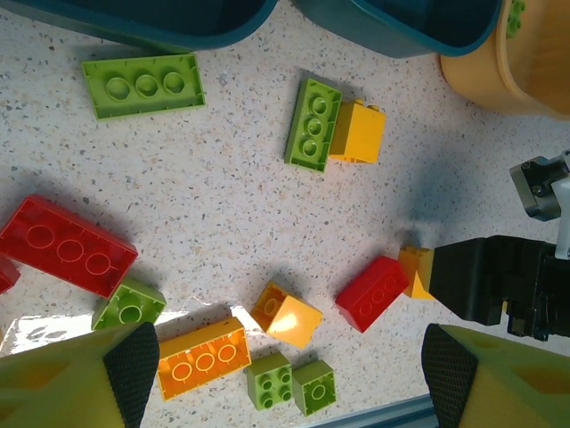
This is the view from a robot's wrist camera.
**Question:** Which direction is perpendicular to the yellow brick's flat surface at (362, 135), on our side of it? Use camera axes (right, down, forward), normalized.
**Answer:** [0.45, 0.17, -0.88]

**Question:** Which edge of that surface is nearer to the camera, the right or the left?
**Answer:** The left edge.

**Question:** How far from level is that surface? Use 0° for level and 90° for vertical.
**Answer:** 1 deg.

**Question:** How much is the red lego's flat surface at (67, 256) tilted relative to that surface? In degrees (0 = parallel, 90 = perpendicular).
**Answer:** 3 deg.

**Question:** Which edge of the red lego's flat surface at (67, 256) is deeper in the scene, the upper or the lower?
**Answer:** The lower edge.

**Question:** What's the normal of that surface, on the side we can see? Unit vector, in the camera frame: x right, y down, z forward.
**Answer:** [0.47, 0.12, -0.87]

